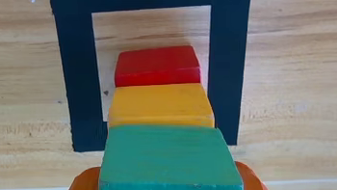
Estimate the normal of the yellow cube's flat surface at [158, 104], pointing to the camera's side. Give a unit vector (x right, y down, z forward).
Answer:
[0.00, -0.92, -0.39]
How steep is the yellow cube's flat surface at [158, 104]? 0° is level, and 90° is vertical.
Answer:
88°
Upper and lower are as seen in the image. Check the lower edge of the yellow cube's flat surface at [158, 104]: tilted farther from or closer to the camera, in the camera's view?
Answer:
closer
